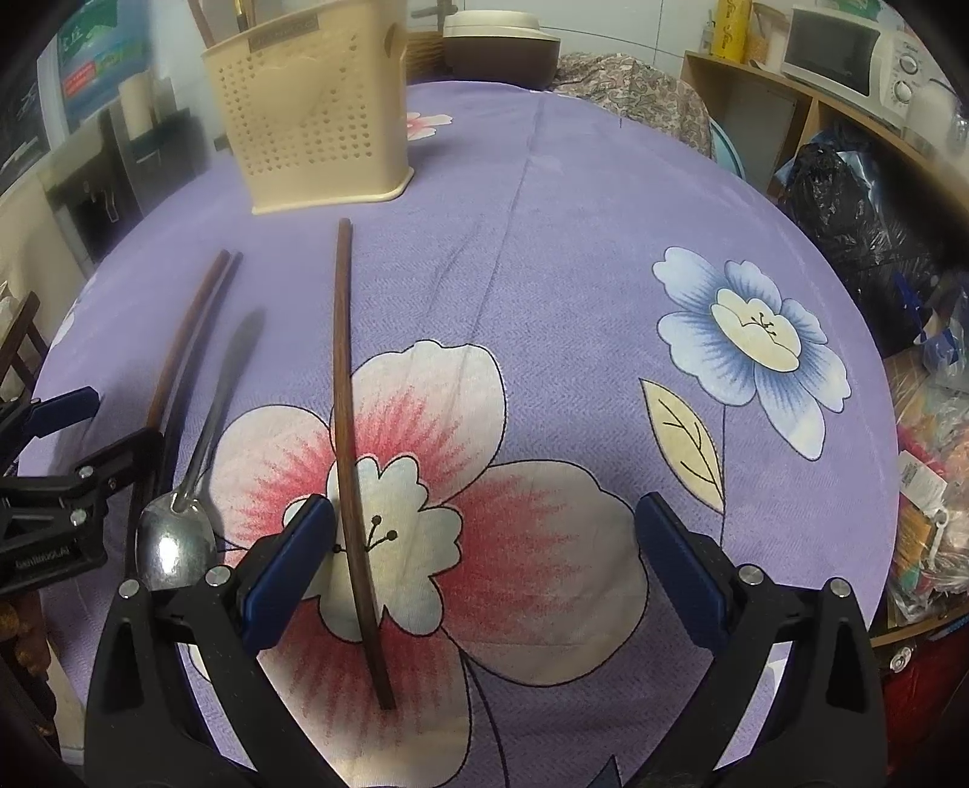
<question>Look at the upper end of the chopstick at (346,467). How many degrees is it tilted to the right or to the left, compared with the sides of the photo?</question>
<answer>5 degrees to the left</answer>
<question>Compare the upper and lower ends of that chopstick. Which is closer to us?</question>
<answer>the lower end</answer>
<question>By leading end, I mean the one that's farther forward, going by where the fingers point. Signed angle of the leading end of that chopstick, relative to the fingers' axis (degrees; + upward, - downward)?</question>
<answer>41</answer>
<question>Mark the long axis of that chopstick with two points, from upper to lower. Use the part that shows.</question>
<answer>(347,218) and (389,710)</answer>
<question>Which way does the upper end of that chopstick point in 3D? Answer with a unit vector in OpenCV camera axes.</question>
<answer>[-0.24, -0.81, 0.54]</answer>
